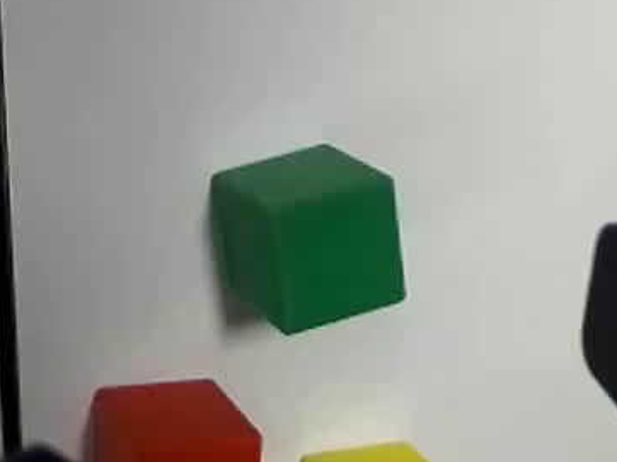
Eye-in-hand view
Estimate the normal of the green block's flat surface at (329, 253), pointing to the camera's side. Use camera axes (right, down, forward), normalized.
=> x=0.42, y=0.30, z=-0.86
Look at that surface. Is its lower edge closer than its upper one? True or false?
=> false
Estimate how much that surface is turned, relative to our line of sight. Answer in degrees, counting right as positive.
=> 27
